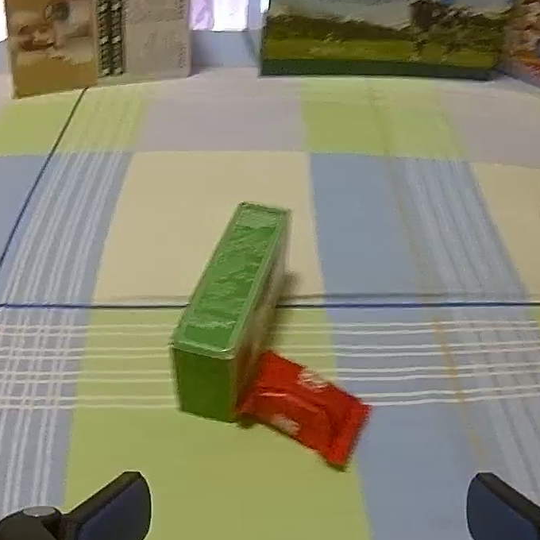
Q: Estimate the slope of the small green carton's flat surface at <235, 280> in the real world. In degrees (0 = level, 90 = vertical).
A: 2°
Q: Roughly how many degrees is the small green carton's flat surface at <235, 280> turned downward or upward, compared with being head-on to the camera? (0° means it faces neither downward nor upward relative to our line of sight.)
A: Up by 45°
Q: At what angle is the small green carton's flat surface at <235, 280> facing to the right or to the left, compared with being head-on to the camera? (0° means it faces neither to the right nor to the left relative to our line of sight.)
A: Right by 4°
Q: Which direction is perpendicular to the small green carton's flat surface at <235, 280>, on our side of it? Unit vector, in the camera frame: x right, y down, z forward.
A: x=0.09, y=-0.72, z=-0.69
